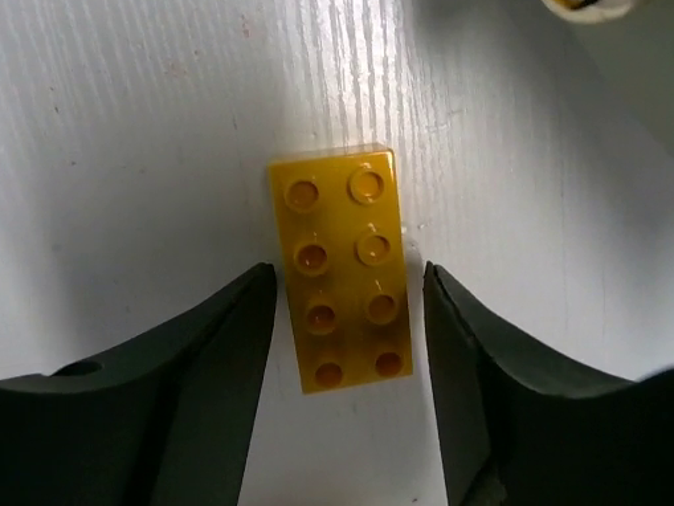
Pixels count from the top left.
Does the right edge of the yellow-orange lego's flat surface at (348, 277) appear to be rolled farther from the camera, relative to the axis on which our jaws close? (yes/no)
yes

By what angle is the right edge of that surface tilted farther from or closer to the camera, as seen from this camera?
6° farther

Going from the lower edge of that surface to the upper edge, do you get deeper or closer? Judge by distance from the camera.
closer

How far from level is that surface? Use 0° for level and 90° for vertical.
2°

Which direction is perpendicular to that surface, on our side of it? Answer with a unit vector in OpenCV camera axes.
[0.08, 0.27, -0.96]

